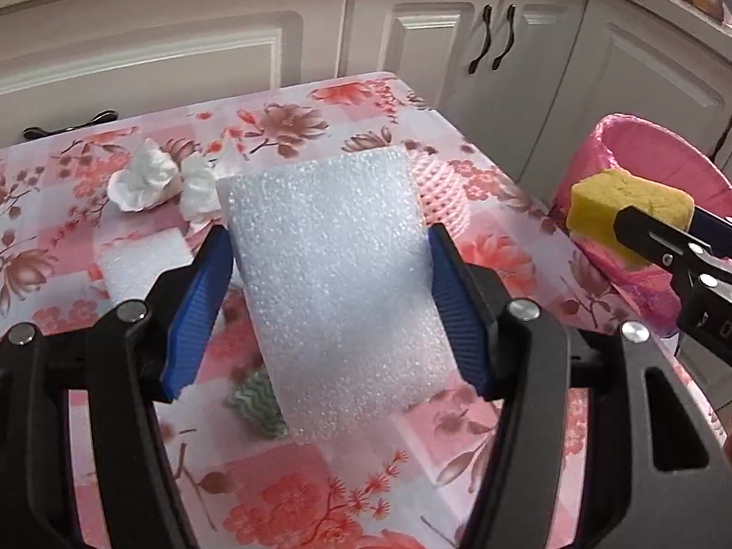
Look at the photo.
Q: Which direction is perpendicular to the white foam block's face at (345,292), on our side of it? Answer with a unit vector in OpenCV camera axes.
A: (0.28, 0.18, -0.94)
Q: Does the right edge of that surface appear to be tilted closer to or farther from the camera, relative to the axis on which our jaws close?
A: Farther.
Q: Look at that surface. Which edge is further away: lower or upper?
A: Lower.
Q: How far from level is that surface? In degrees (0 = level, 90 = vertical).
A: 44°.
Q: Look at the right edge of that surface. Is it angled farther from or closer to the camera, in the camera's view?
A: Farther.
